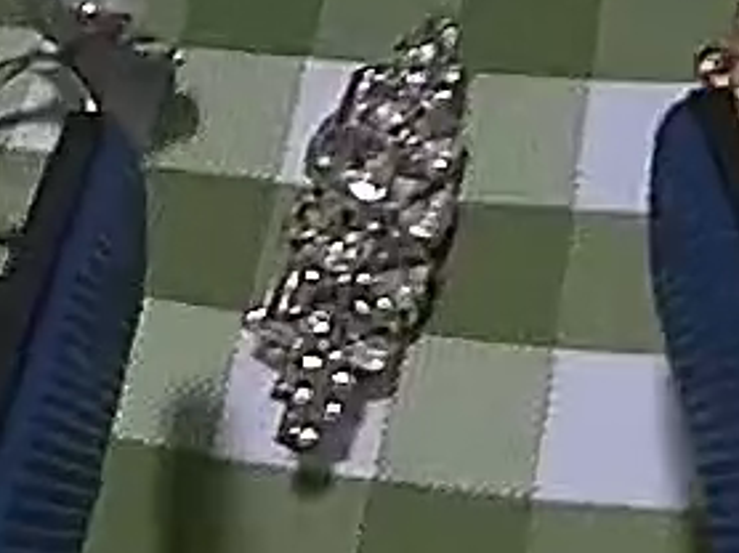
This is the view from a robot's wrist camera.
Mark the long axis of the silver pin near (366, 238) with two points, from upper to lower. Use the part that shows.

(437, 16) and (293, 458)

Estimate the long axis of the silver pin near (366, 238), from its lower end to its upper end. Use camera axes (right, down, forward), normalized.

[0.29, -0.92, 0.28]

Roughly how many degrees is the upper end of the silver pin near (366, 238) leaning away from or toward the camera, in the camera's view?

away by 18°

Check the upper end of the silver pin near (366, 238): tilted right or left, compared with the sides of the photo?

right

